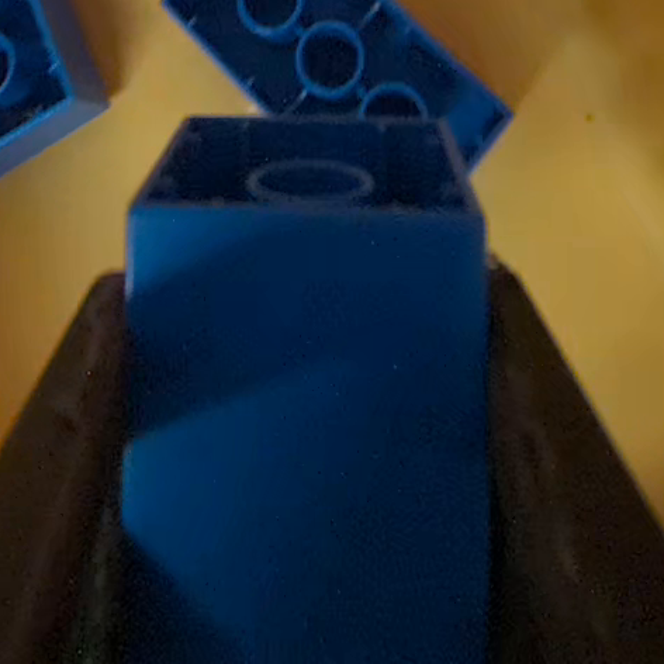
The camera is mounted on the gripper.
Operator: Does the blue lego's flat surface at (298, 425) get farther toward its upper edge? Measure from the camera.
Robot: No
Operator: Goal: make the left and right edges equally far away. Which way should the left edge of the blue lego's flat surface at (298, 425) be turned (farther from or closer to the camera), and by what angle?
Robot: Turn it closer to the camera by 5 degrees
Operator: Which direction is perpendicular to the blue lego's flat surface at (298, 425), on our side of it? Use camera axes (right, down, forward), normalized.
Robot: [-0.05, 0.23, -0.97]
